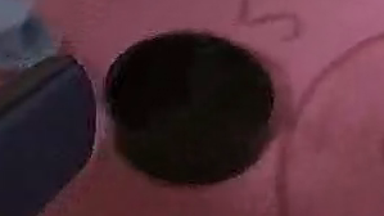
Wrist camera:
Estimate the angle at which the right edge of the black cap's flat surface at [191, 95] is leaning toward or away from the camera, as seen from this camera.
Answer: toward by 6 deg
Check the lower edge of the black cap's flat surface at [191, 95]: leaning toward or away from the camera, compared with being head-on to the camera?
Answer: toward
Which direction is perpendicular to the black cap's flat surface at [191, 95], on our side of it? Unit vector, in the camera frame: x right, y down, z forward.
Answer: [-0.08, -0.68, -0.73]
